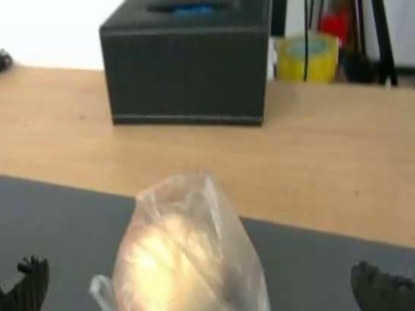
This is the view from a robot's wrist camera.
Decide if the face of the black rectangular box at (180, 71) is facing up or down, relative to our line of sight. Down
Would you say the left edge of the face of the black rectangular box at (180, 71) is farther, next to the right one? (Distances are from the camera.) Yes
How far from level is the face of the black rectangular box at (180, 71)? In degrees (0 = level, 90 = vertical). 89 degrees
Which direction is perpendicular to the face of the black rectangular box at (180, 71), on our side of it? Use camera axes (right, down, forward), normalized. x=-0.14, y=0.48, z=-0.87
